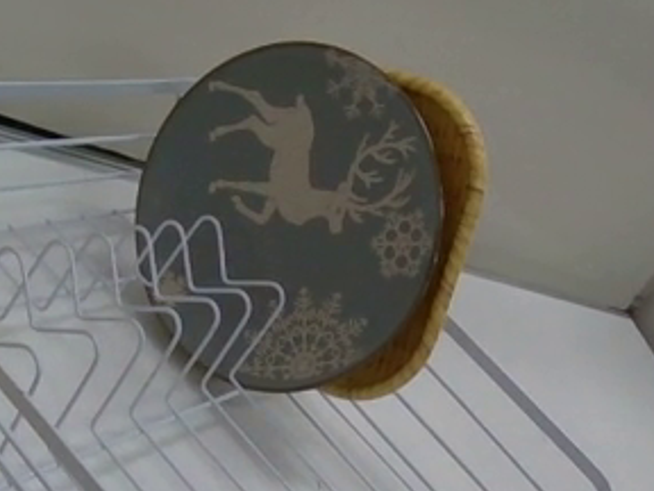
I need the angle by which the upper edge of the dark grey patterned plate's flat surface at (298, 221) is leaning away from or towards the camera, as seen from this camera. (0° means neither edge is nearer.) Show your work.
Normal (right, down, forward): x=-0.37, y=-0.15, z=-0.92
Result: 11 degrees away from the camera
